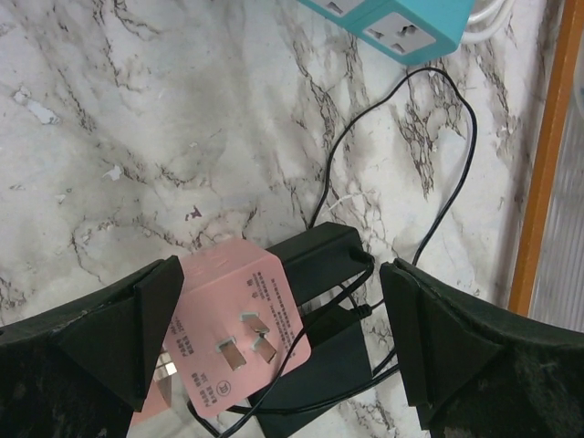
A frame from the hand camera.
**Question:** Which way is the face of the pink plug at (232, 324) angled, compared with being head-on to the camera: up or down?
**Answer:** down

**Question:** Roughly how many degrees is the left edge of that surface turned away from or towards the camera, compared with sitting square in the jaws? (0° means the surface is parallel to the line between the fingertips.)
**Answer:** towards by 23 degrees

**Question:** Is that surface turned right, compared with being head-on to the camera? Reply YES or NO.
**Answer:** YES

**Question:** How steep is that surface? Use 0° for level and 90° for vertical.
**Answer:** 1 degree

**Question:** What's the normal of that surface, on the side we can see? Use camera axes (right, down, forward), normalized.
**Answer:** x=0.38, y=0.09, z=-0.92

